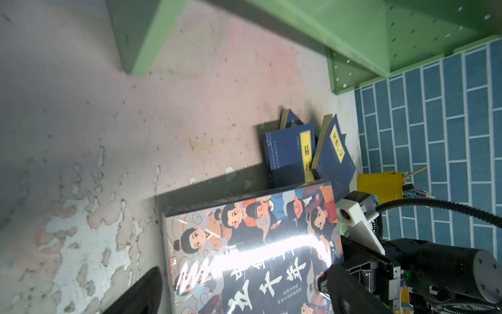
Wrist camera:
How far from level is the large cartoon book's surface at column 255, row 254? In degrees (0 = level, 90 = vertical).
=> 14 degrees
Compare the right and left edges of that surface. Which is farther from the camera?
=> The right edge
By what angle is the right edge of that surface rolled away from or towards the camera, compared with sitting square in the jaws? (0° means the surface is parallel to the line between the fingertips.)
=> Away from the camera by 27 degrees
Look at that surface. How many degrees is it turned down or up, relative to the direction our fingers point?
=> Up by 30 degrees
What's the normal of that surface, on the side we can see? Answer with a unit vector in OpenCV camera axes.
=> [0.50, -0.13, -0.85]
